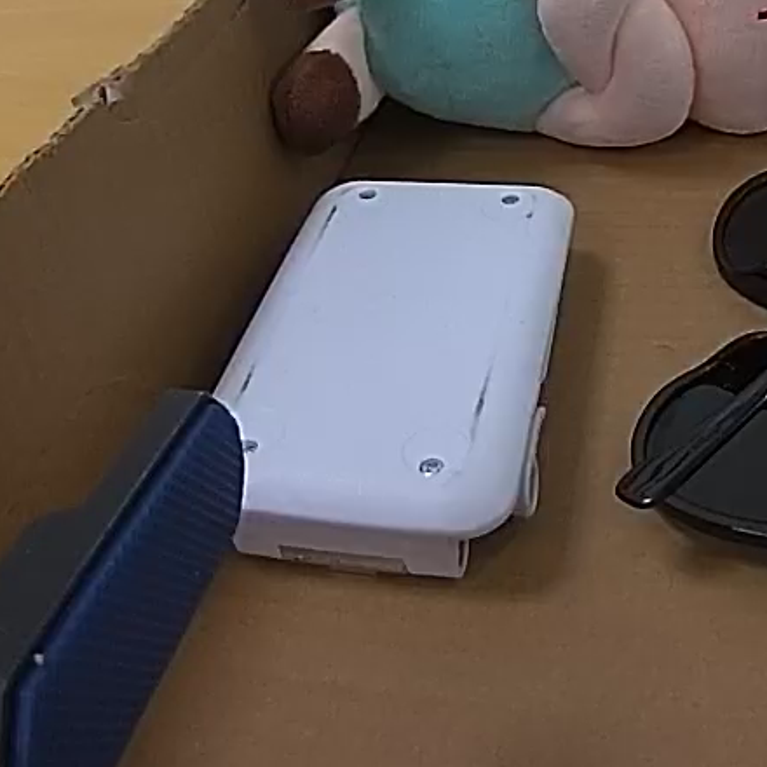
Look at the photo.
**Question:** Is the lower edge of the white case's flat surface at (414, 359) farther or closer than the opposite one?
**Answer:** closer

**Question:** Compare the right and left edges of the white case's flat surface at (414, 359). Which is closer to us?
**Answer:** right

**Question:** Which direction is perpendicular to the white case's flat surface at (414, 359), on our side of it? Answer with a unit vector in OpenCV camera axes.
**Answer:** [-0.14, -0.72, -0.68]

